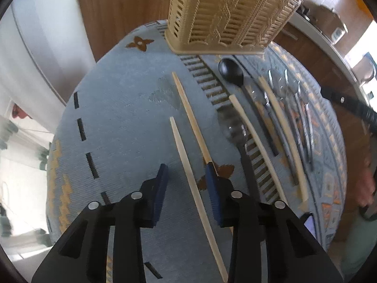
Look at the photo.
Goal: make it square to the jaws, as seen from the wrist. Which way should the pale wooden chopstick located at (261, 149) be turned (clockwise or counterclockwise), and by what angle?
Turn it CW by 30°.

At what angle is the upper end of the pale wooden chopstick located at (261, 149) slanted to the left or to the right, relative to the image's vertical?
Left by 26°.

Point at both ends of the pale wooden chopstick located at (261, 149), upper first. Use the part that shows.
(230, 95) and (285, 205)

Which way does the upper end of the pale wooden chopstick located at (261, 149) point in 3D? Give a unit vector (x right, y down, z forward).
[-0.45, -0.88, 0.15]

